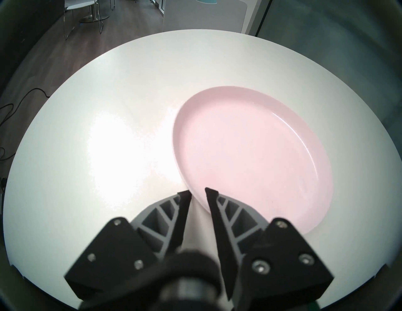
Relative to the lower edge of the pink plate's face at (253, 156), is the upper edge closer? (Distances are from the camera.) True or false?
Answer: false
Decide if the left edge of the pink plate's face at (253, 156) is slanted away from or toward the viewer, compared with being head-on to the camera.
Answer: toward
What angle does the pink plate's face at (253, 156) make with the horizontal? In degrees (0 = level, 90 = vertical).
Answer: 3°
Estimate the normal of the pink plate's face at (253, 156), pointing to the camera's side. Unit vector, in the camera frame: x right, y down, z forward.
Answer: x=0.15, y=-0.49, z=-0.86
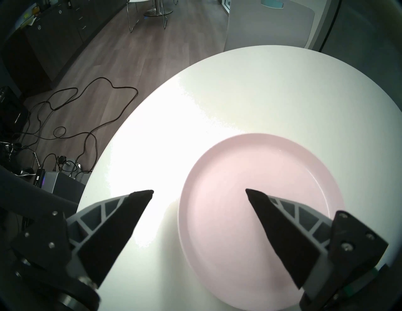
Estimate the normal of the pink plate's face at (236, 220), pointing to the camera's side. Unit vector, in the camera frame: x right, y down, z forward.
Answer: x=0.02, y=-0.47, z=-0.88
